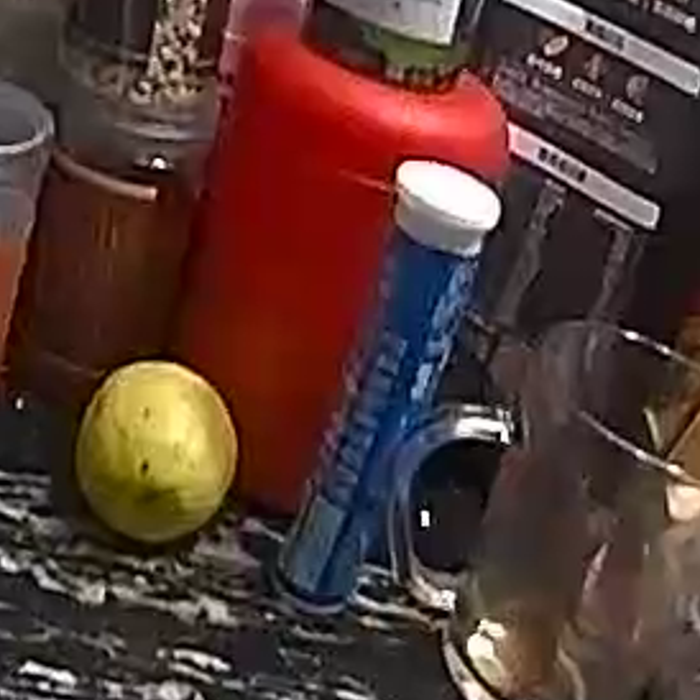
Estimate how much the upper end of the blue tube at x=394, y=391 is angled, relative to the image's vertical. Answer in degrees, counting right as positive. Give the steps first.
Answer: Ends: upper x=457, y=167; lower x=316, y=611
Result: 18
